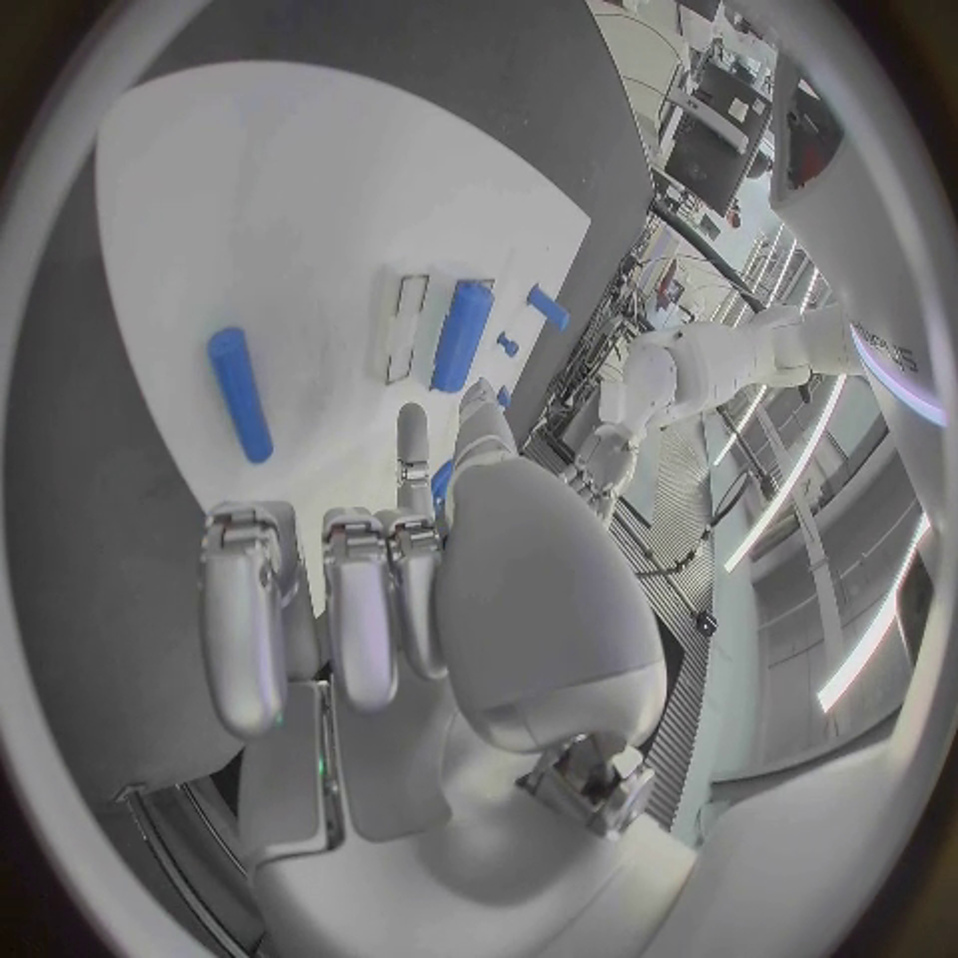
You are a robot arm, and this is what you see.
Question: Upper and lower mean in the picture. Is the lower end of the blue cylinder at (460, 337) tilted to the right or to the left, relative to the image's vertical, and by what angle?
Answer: 18 deg to the left

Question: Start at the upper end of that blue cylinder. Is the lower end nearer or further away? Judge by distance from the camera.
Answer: Further away

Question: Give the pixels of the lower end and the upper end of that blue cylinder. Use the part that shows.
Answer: (443, 391) and (478, 282)

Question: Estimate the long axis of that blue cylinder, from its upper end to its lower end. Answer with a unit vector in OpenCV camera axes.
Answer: (-0.38, 0.57, 0.73)

